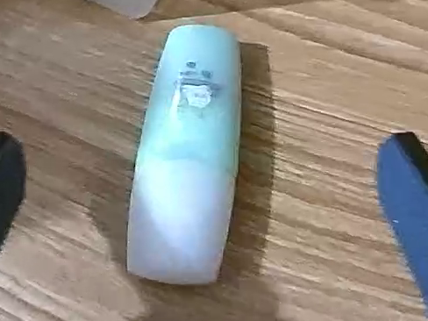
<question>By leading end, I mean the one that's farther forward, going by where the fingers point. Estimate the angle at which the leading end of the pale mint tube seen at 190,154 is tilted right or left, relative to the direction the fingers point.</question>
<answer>4° right</answer>
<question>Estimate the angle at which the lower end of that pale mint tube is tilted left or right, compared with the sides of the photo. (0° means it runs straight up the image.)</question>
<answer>5° left</answer>
